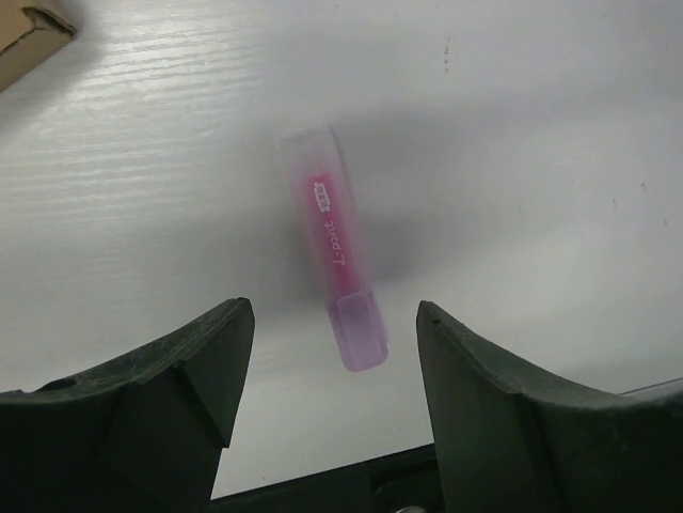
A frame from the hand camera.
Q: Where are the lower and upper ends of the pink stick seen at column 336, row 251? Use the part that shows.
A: column 365, row 369 and column 305, row 132
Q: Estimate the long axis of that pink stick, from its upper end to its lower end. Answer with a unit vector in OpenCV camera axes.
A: x=0.24, y=0.94, z=0.25
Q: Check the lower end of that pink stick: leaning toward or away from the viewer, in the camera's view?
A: Away
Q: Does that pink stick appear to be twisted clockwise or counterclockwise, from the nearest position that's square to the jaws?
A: CCW
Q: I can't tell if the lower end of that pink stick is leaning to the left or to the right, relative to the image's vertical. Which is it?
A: Right
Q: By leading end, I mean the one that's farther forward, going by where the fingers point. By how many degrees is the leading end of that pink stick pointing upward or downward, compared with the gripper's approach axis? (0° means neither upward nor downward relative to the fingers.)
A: 55° up
